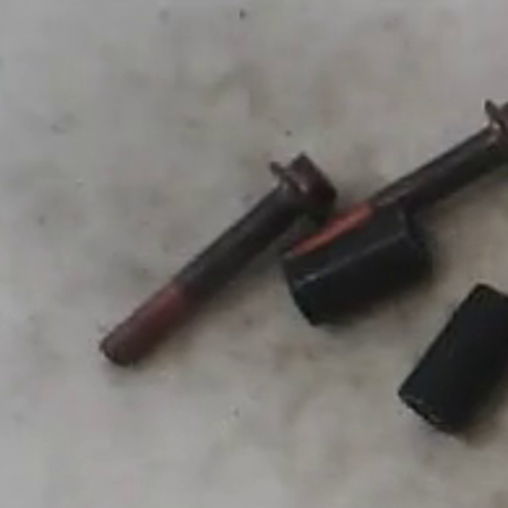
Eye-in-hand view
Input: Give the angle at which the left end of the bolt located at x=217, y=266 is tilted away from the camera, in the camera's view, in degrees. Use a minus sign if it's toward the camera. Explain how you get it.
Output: Ends: left x=110, y=360; right x=322, y=173
Axis, right to left (right, down, forward): x=-0.74, y=0.66, z=0.14
Result: 9
